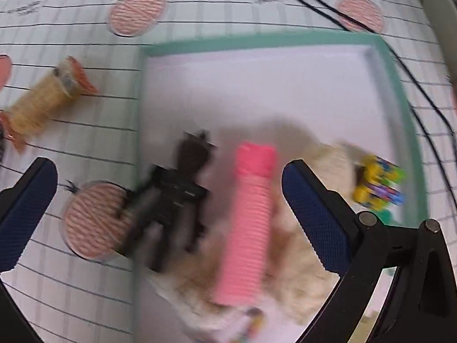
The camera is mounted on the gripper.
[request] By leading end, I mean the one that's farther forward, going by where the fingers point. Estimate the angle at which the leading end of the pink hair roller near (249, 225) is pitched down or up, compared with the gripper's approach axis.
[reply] up by 28 degrees
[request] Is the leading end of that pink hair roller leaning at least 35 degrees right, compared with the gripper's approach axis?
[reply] no
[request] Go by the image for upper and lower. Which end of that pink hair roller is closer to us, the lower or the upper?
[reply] the lower end
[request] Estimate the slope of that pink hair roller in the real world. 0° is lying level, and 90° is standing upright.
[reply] 20 degrees
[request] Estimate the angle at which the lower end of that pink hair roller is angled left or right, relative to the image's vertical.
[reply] left by 7 degrees
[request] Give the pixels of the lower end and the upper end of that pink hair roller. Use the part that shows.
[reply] (236, 306) and (256, 142)
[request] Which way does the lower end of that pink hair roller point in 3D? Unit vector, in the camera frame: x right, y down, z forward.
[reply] [-0.10, 0.86, -0.50]
